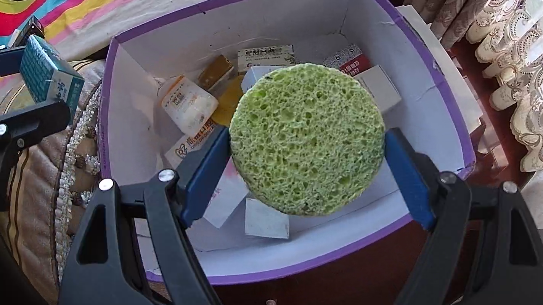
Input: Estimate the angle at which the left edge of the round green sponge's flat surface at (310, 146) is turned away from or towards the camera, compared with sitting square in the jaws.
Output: Towards the camera by 4 degrees.
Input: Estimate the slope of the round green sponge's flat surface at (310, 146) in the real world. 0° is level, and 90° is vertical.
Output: 10 degrees.
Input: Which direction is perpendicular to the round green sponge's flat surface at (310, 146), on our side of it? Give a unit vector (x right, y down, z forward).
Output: [-0.08, 0.01, -1.00]
